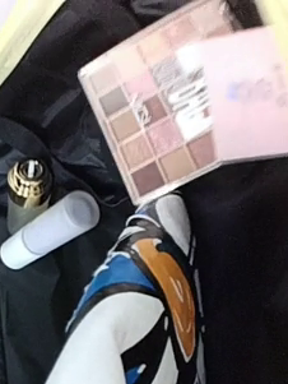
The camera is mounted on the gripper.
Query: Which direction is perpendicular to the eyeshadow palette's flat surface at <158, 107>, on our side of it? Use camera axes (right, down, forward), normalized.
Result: [-0.48, -0.04, -0.87]
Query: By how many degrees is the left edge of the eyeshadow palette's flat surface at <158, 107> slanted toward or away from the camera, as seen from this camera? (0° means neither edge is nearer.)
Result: Away by 28°.
